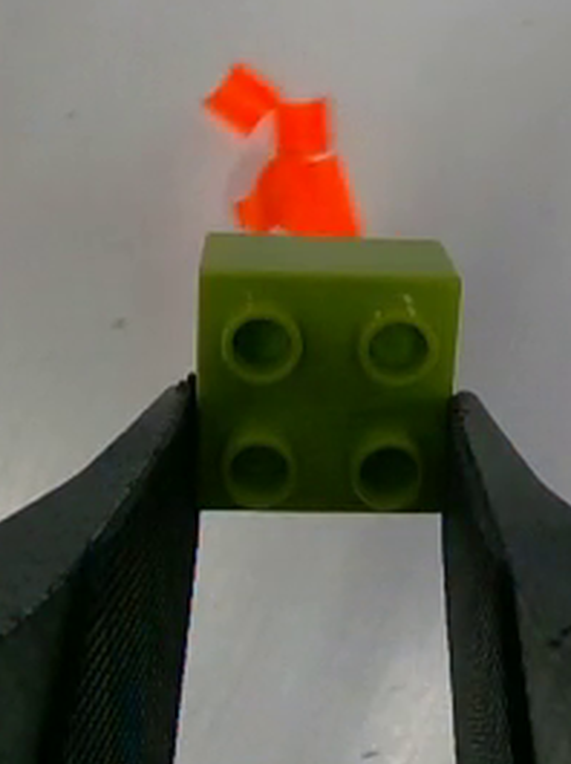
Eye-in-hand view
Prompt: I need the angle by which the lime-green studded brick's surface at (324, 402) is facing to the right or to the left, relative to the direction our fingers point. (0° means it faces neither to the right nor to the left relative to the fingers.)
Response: 6 deg to the right.

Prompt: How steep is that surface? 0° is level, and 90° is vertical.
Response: 17 deg.

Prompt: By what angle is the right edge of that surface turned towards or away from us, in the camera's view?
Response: 2 deg away from us.

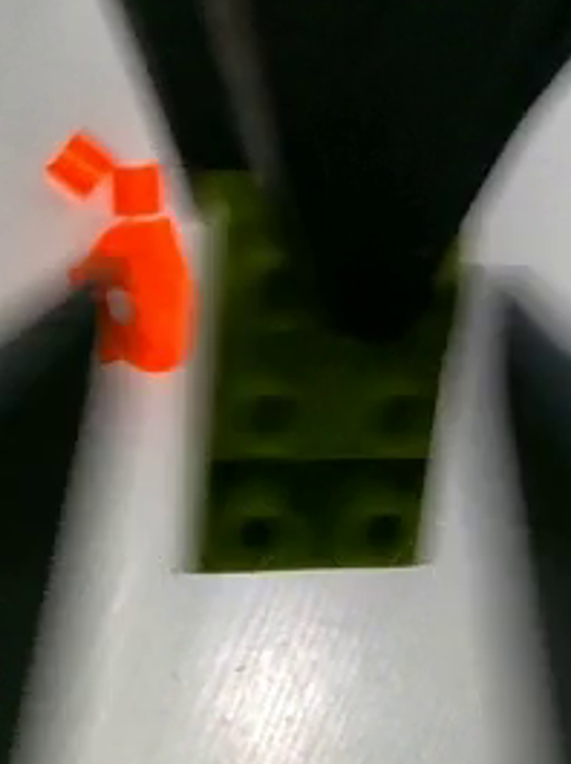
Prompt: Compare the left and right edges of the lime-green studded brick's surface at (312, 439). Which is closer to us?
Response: The left edge.

